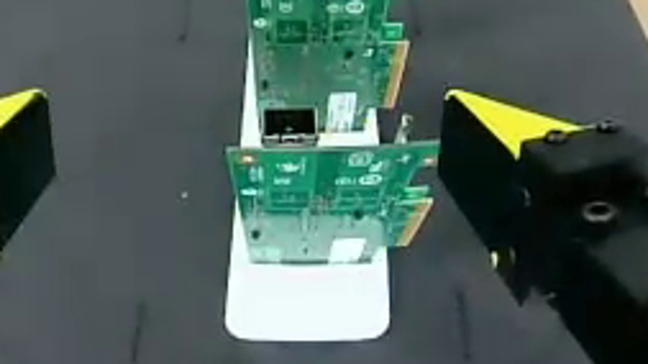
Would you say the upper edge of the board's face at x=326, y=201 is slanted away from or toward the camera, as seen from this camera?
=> toward the camera
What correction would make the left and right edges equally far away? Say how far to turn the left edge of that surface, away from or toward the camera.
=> turn it away from the camera by 5°
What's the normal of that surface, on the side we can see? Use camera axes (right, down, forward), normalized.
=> x=0.03, y=0.90, z=-0.43
